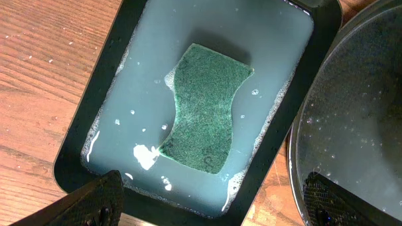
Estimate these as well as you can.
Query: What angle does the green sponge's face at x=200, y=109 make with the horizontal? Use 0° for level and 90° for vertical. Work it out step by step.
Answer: Normal (right, down, forward): x=0.02, y=0.13, z=-0.99
Up: x=0.01, y=0.15, z=-0.99
Result: 1 degree
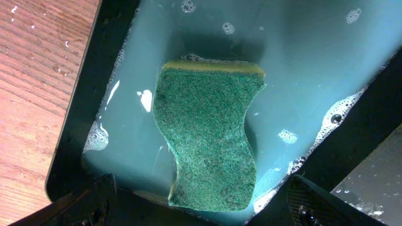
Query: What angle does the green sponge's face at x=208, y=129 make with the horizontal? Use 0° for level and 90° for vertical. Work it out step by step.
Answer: Normal (right, down, forward): x=-0.01, y=0.41, z=-0.91
Up: x=-0.02, y=0.40, z=-0.92
Result: 1 degree
